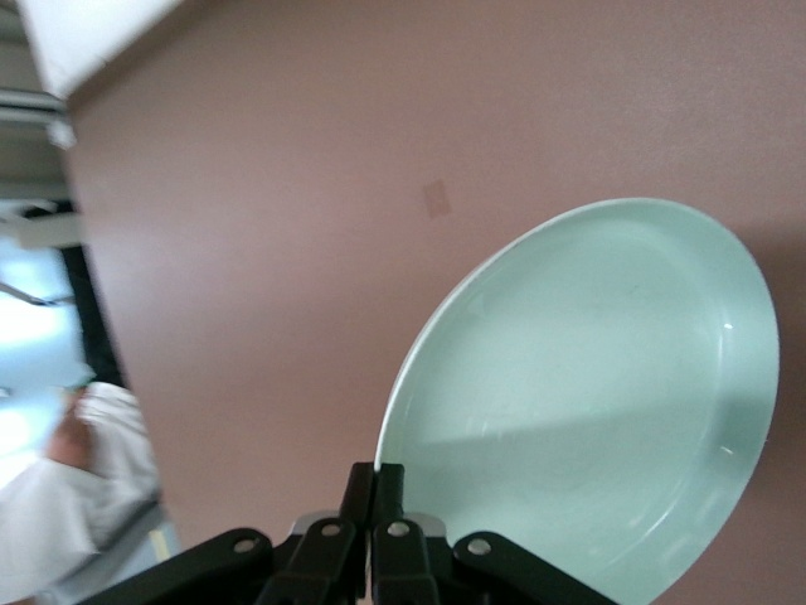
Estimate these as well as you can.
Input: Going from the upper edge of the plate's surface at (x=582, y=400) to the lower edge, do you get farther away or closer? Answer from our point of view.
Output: farther away
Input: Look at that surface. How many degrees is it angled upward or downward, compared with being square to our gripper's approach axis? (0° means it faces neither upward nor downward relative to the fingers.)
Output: 10° downward
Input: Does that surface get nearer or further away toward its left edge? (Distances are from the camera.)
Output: nearer
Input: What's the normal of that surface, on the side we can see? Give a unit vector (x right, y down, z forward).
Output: x=0.22, y=0.24, z=-0.95
